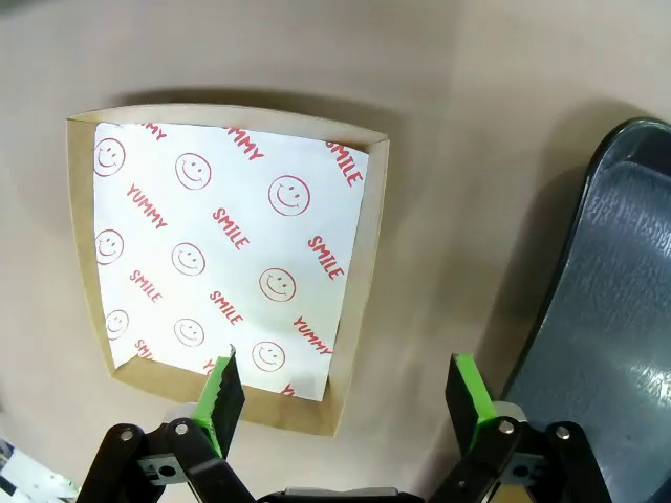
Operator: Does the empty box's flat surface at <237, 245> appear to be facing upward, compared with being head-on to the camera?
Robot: No.
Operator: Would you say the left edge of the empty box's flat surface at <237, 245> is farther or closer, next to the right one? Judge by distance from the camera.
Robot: Farther.
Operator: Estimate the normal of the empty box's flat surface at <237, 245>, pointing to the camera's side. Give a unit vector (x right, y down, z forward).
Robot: x=-0.08, y=0.41, z=-0.91
